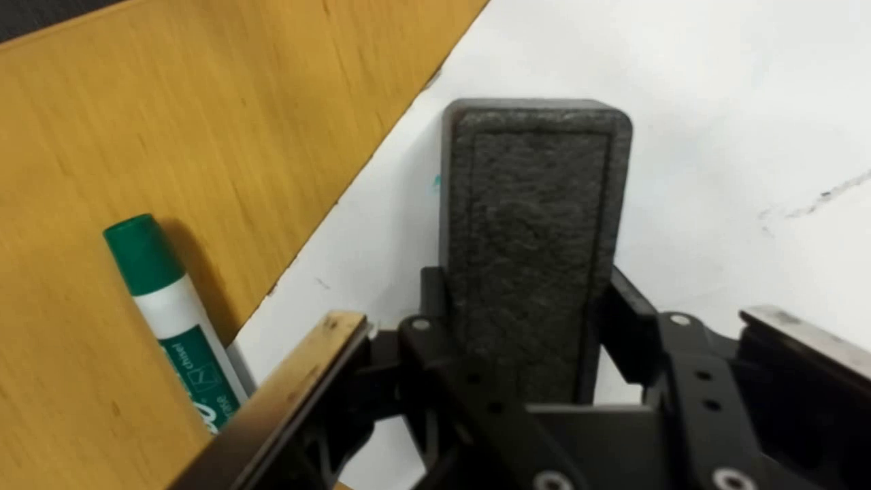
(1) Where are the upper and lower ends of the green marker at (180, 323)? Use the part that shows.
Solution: (126, 219) and (233, 423)
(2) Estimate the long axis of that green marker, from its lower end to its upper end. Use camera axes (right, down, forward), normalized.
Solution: [-0.29, -0.91, -0.31]
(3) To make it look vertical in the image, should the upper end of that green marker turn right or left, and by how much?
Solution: turn it right by 28°
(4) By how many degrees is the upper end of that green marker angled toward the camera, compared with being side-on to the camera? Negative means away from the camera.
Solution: 16
